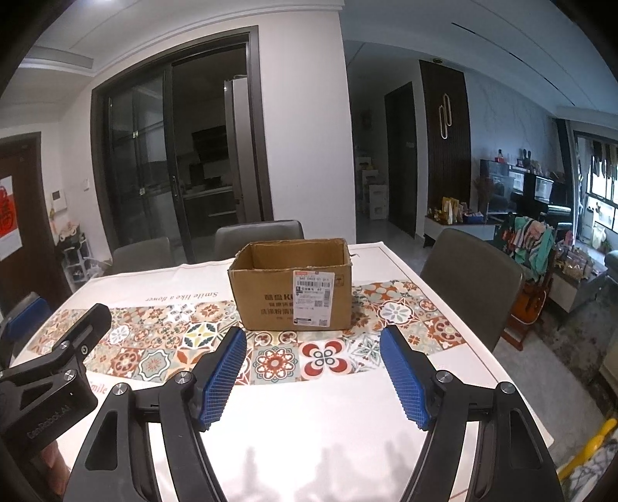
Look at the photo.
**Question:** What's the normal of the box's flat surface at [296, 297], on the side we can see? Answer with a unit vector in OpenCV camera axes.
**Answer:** (-0.07, 0.40, -0.91)

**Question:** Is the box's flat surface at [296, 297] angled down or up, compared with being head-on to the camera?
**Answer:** Down

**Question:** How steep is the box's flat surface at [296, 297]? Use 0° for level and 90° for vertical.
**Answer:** 89°

